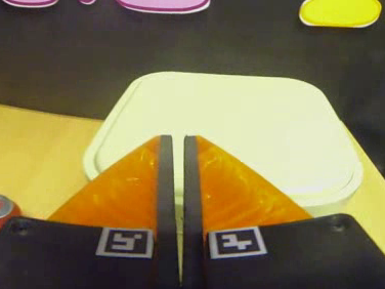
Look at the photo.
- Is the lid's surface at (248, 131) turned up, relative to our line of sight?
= yes
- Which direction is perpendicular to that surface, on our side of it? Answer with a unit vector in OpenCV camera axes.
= x=0.06, y=-0.76, z=-0.65
